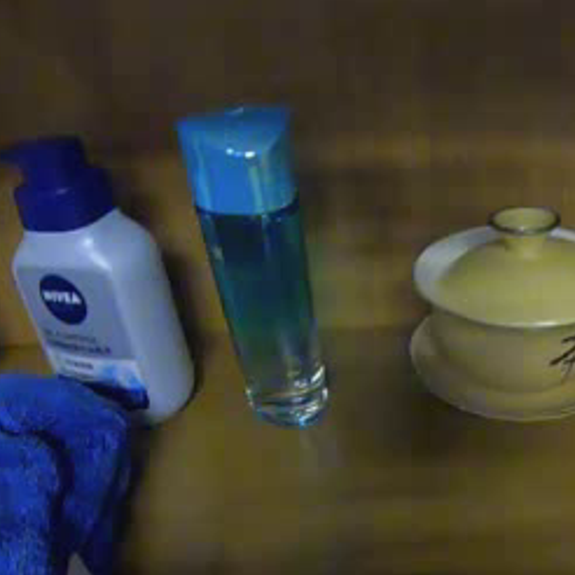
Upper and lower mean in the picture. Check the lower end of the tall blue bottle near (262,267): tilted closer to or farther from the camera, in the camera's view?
farther

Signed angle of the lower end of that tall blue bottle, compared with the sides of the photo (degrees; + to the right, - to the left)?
13

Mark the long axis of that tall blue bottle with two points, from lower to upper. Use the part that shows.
(301,426) and (228,108)

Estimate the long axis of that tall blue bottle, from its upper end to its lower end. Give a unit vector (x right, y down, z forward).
[0.18, 0.88, 0.44]

